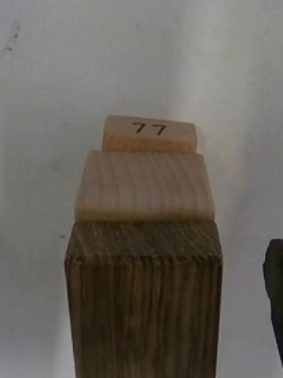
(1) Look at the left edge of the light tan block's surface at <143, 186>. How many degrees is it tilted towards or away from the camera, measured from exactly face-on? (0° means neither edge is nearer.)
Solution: 2° towards
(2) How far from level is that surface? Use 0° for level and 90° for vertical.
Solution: 90°
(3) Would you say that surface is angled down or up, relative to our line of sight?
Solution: up
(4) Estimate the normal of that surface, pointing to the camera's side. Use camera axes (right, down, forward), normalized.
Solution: [0.01, -0.88, -0.47]
